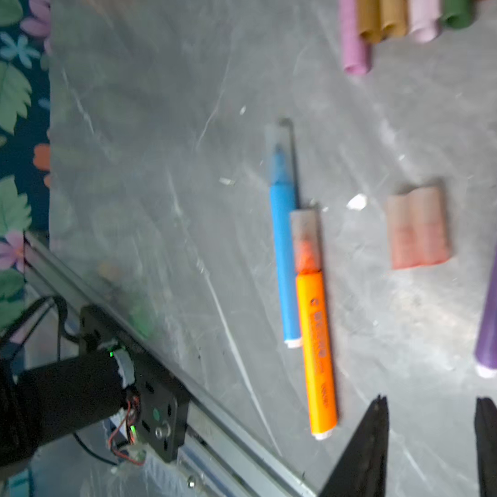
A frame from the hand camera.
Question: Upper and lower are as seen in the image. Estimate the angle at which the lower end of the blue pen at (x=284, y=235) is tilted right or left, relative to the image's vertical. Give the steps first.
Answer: Ends: lower (x=290, y=349); upper (x=278, y=120)
Result: Right by 3°

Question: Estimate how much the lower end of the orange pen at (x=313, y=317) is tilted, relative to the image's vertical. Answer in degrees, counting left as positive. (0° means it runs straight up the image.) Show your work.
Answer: Ends: lower (x=325, y=438); upper (x=302, y=209)
Result: -6

